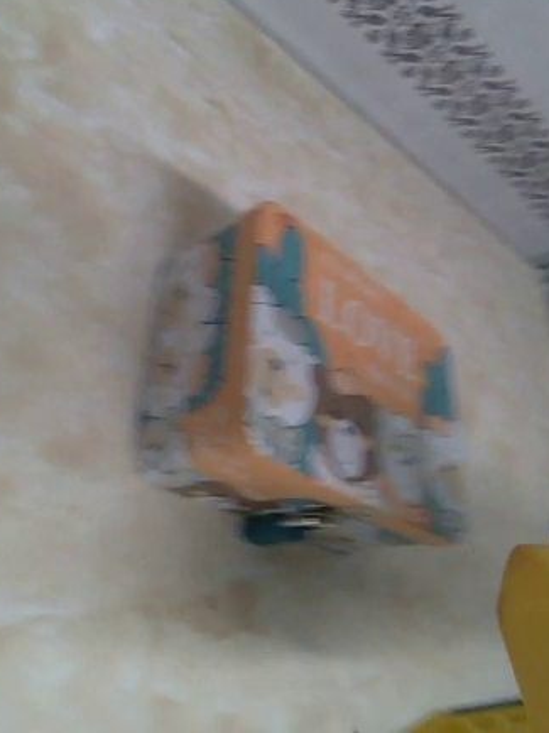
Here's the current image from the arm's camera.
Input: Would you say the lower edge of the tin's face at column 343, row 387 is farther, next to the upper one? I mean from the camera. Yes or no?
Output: no
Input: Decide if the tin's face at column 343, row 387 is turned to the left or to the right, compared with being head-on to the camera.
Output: right
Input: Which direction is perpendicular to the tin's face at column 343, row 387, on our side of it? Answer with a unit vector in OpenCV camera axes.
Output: [0.76, -0.28, -0.59]
